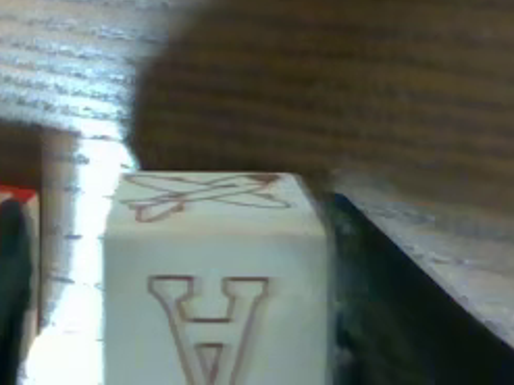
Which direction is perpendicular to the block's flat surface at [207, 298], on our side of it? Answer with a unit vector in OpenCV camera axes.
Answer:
(0.12, 0.18, -0.98)
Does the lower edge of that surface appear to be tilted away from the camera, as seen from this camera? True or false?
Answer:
true
